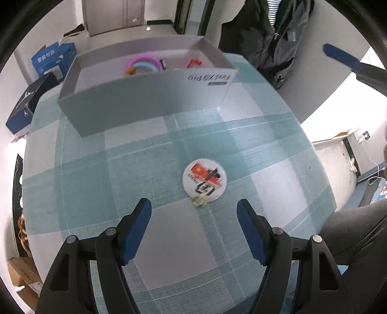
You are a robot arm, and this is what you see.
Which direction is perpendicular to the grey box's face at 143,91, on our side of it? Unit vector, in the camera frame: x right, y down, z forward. [0.34, 0.88, -0.33]
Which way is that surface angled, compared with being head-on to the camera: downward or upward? Downward
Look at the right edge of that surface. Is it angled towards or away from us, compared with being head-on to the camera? Away from us
